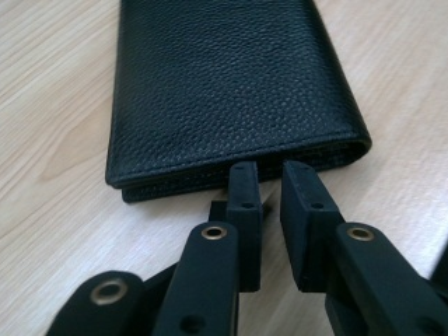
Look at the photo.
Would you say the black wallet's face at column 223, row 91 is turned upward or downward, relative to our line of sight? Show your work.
Normal (right, down, forward): [-0.15, -0.45, -0.88]
Result: Up.
